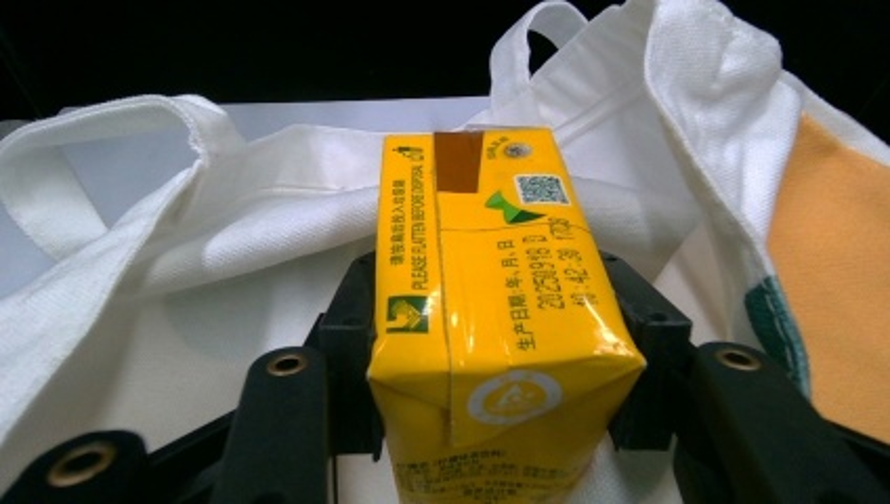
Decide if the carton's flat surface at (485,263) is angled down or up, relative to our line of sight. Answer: up
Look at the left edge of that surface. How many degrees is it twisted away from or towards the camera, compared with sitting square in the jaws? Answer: 1° away from the camera
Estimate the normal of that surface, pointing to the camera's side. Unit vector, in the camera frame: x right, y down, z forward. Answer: x=0.00, y=-0.56, z=-0.83
